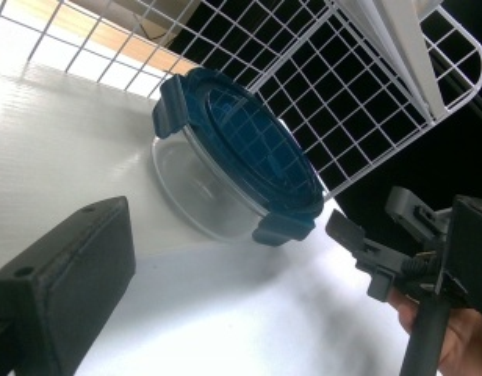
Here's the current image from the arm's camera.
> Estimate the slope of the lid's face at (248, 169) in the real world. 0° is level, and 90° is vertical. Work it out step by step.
Normal (right, down, forward): [0.67, -0.58, -0.47]
Up: [0.71, -0.55, -0.45]
Result: 3 deg
